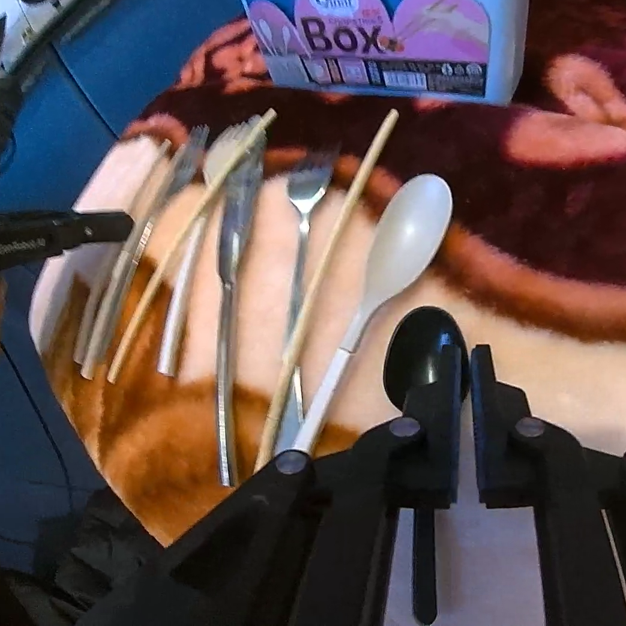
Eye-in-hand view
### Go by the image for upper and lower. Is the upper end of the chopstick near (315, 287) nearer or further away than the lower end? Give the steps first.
Ends: upper (394, 109); lower (259, 472)
Axis, lower to upper (right, down, forward): [0.34, -0.92, 0.17]
Result: Further away.

